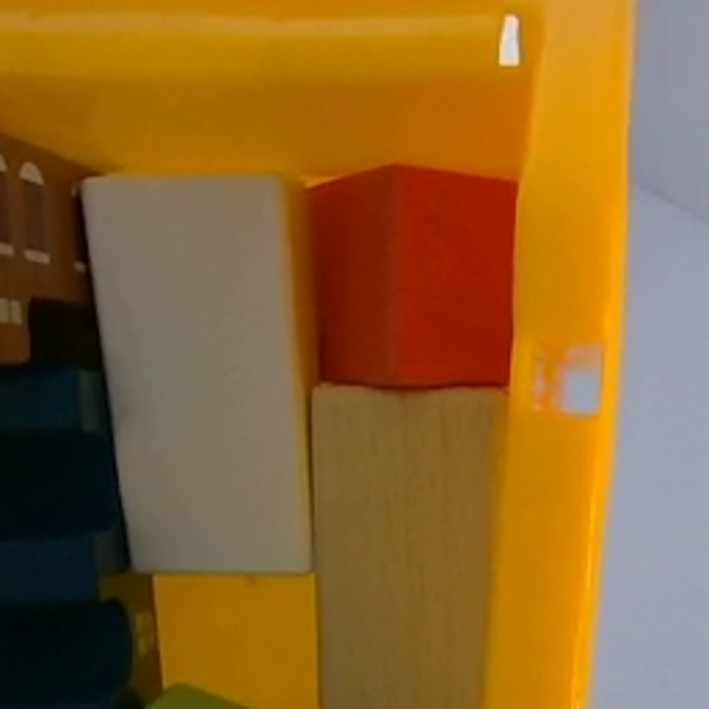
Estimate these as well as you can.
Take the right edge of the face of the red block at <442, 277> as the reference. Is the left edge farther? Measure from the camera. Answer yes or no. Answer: No
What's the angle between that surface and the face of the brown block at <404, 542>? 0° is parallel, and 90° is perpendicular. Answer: 28°
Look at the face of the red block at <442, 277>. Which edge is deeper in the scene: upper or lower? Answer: Upper
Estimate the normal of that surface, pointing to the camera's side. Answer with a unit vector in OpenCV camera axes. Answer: [0.22, -0.18, -0.96]
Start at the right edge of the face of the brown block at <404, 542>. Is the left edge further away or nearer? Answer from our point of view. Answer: Further away
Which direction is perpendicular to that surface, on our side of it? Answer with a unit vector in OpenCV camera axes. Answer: [-0.26, -0.10, -0.96]
